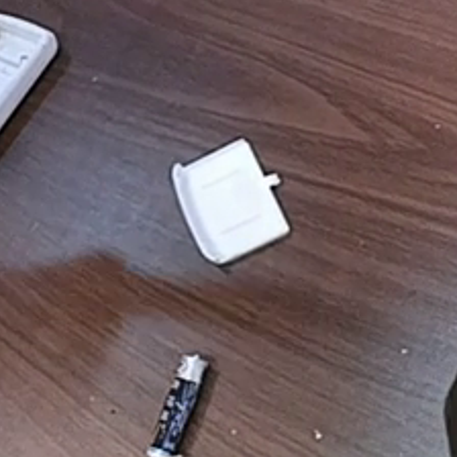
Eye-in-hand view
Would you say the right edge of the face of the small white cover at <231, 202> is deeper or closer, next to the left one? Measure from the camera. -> closer
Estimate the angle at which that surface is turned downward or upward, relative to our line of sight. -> up by 26°
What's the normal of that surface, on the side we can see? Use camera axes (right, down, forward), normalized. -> x=-0.22, y=-0.39, z=-0.90
